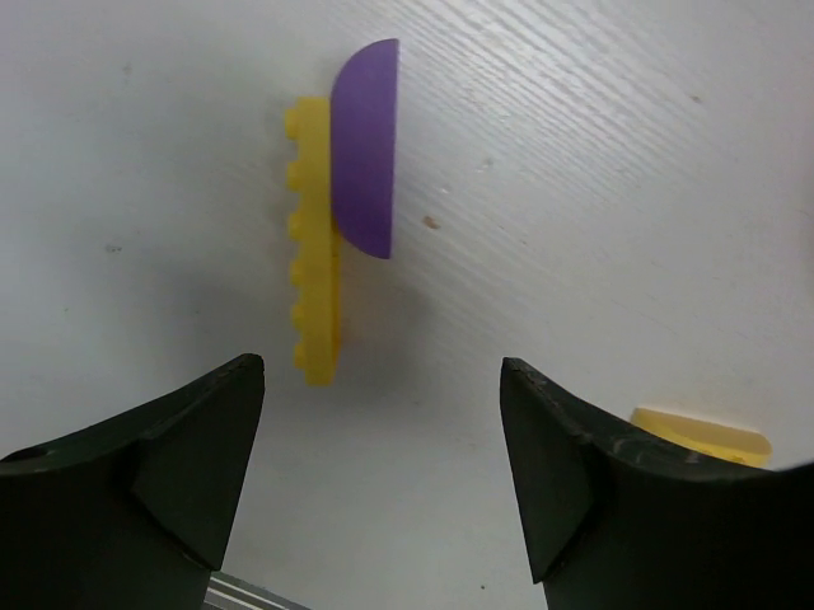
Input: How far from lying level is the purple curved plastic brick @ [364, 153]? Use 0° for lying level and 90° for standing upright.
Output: 3 degrees
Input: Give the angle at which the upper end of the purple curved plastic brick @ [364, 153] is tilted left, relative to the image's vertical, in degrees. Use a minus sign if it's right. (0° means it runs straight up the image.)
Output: -1
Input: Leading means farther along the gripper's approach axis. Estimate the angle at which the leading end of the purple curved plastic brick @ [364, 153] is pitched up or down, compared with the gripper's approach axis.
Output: 58 degrees up
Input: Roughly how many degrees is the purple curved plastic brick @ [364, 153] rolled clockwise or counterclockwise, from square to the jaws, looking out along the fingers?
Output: 3 degrees clockwise
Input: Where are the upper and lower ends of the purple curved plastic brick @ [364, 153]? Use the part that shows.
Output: [366, 38] and [361, 256]
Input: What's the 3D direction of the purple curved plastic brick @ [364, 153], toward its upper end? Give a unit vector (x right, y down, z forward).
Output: [0.05, -0.95, -0.32]
